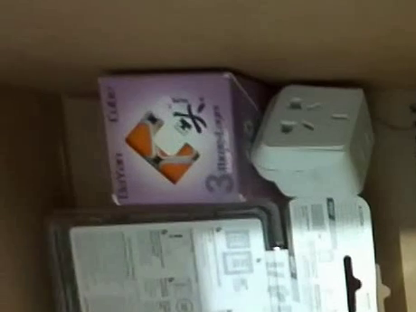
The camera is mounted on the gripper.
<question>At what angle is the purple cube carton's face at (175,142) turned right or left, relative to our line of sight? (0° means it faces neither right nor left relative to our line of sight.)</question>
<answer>28° left.</answer>
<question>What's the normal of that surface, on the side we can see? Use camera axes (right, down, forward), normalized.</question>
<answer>[-0.43, 0.01, -0.90]</answer>
